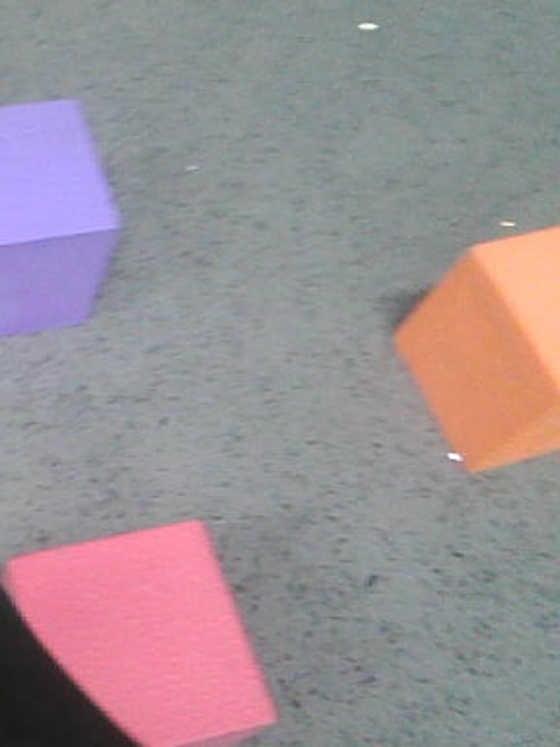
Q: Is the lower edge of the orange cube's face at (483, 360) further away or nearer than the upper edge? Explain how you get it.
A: Normal (right, down, forward): (-0.85, 0.19, -0.49)
Result: Further away.
